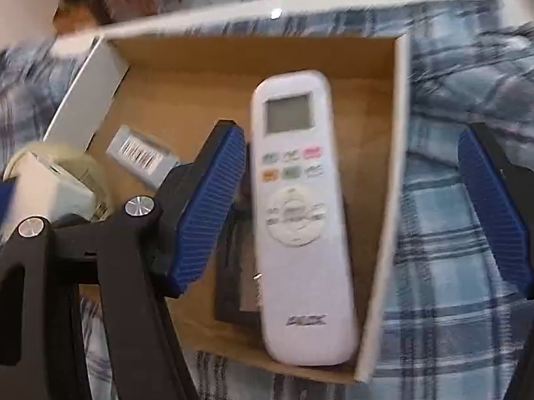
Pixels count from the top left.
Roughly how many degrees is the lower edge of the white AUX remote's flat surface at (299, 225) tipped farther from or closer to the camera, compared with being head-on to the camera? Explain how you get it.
Normal (right, down, forward): [-0.34, -0.19, -0.92]
Result: 7 deg closer
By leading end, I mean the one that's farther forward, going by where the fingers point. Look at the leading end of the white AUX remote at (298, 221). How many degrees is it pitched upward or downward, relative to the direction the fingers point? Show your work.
Ends: upper (291, 71); lower (312, 366)
Axis, lower to upper (right, down, forward): [-0.02, -0.98, 0.20]
Fingers: [0.18, -0.64, 0.75]
Result: 39 deg up
